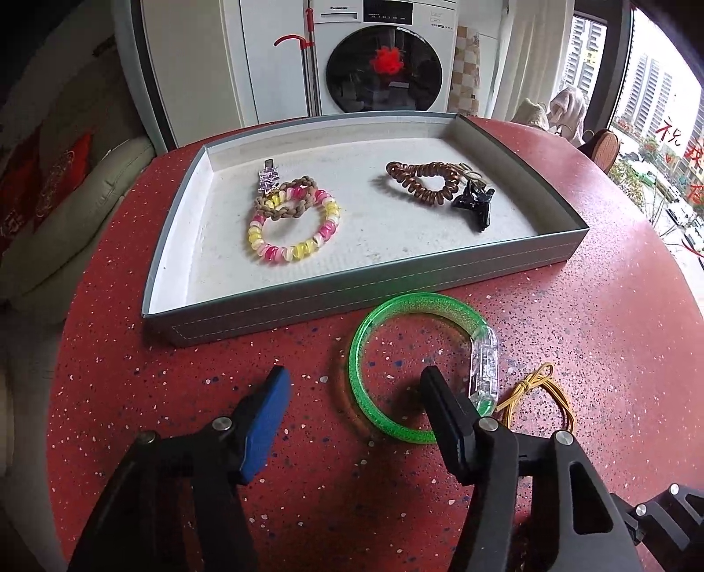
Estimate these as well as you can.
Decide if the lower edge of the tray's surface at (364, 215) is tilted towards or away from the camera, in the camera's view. Towards.
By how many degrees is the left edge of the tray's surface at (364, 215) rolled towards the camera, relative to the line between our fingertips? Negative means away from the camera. -2
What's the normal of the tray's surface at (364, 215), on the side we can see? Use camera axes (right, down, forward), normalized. x=-0.03, y=-0.59, z=-0.81
